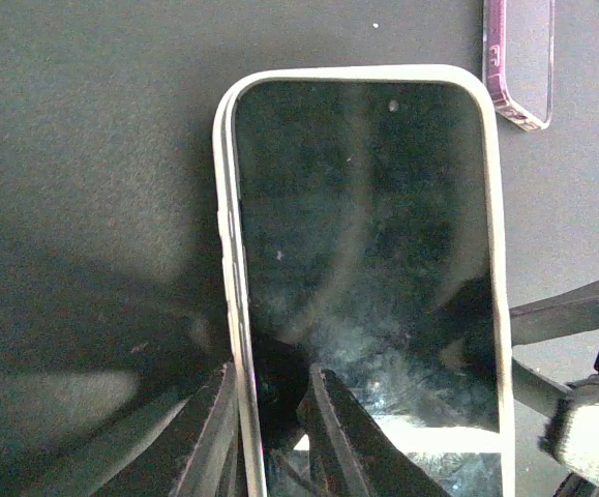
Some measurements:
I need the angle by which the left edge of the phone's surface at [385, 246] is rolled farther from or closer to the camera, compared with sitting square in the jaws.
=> 13 deg closer
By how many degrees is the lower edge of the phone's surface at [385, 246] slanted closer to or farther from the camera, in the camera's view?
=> 1 deg farther
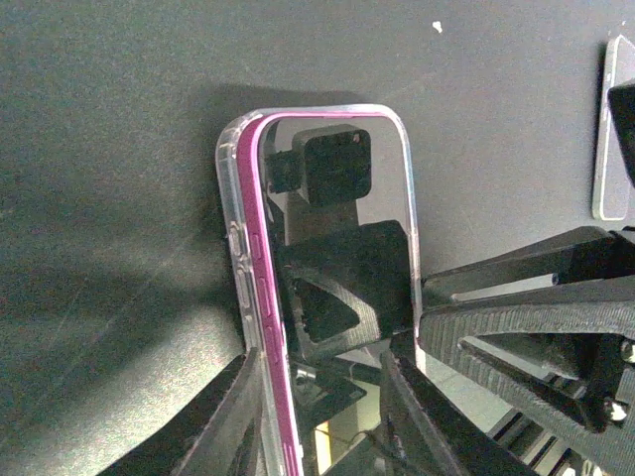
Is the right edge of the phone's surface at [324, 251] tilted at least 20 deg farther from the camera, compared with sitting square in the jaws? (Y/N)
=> Y
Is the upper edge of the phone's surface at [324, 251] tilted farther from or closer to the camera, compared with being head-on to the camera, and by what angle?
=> 5 deg closer
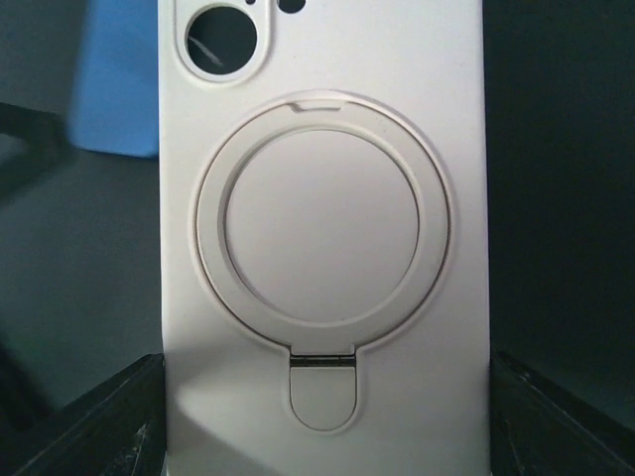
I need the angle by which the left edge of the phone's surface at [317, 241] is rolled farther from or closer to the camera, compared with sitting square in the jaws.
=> 1 deg closer
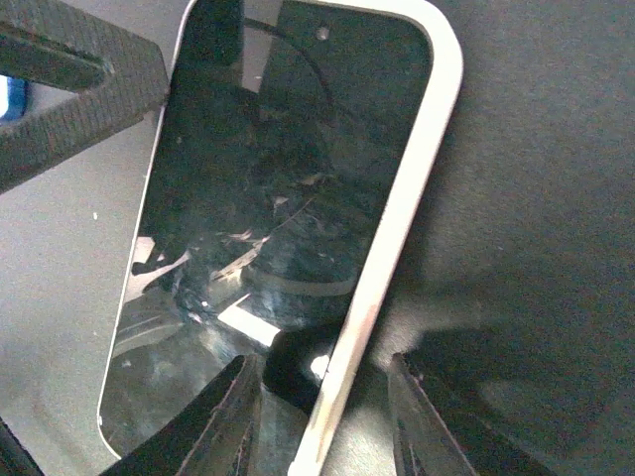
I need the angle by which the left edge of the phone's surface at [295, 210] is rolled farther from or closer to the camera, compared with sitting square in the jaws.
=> 26 deg farther
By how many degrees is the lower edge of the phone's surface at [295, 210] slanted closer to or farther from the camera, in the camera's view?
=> 0 deg
